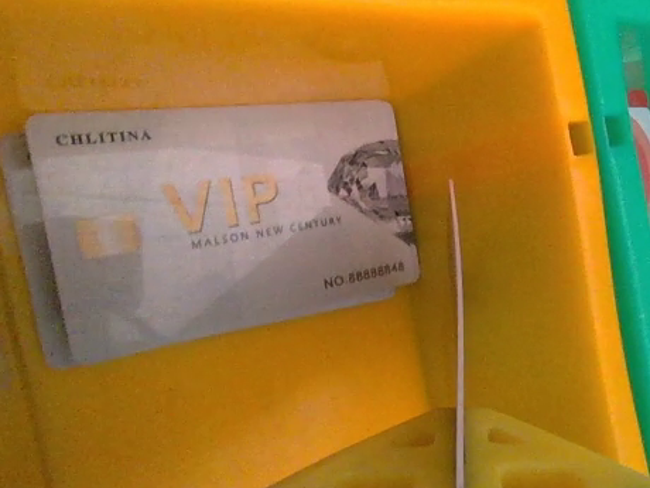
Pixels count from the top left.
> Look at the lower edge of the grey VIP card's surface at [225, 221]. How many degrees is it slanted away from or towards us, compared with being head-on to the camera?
3° towards
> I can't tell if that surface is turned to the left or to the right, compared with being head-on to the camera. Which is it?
right
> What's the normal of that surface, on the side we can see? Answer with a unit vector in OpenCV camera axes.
[0.36, -0.02, -0.93]
